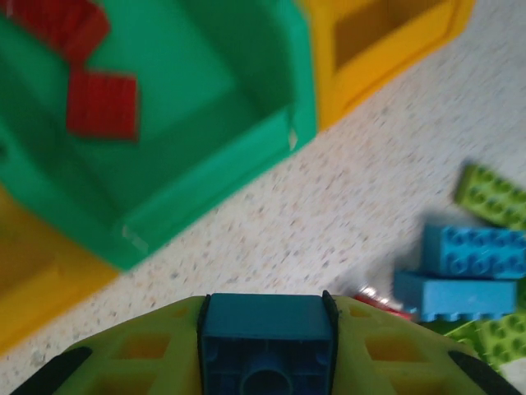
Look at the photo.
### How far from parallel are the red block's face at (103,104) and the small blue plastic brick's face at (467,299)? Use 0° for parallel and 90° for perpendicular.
3°

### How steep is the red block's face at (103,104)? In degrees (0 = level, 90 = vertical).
3°

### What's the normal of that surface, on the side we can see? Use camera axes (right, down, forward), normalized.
[0.24, -0.01, -0.97]

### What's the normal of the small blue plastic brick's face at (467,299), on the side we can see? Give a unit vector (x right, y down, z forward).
[0.20, -0.04, -0.98]

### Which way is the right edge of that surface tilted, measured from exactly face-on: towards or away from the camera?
Away

